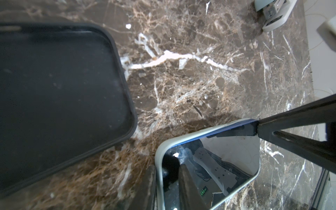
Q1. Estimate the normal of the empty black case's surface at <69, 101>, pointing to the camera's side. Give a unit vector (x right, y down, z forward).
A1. [0.49, -0.03, -0.87]

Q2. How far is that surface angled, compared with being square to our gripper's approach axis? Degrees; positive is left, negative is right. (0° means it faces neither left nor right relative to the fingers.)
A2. -31

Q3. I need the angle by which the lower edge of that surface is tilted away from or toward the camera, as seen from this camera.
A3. toward the camera by 3°

